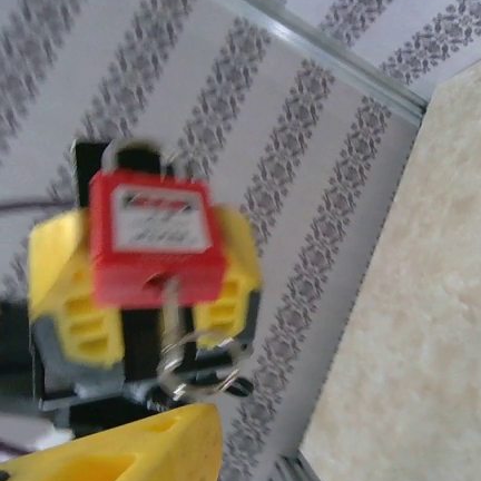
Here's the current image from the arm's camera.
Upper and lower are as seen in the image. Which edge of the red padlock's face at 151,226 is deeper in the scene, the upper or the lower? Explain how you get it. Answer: Normal (right, down, forward): x=0.20, y=-0.72, z=-0.67
Result: Upper.
